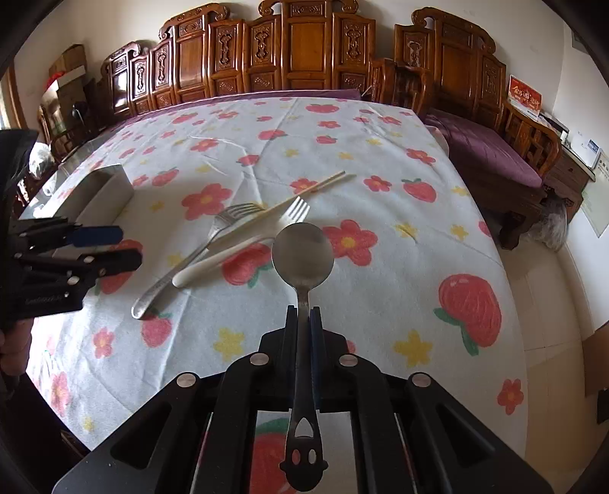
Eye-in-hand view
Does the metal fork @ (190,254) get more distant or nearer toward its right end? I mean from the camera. more distant
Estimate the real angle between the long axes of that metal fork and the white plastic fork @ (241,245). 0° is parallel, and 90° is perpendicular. 18°
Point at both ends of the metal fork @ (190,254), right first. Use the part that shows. (254,197) and (133,317)
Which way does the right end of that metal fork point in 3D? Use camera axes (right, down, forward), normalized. (0.58, -0.66, 0.47)
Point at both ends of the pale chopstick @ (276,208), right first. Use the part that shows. (345,172) and (208,247)
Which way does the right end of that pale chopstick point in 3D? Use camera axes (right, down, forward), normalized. (0.77, -0.51, 0.38)
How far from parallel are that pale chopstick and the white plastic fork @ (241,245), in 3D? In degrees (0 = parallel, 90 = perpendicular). 3°
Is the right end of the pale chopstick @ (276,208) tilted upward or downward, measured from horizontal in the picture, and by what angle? upward by 29°
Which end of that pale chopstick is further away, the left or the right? the right end
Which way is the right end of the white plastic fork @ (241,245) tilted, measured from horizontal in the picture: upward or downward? upward
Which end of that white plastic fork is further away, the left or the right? the right end
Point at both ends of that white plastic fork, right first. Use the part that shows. (311,209) and (173,284)
